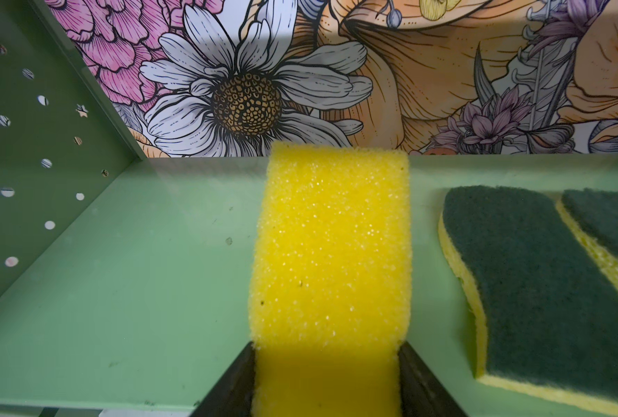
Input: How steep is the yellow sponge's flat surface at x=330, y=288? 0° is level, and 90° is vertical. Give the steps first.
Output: Normal (right, down, forward): x=-0.09, y=-0.34, z=-0.94
Up: x=-0.09, y=-0.71, z=-0.70
Result: 25 deg.
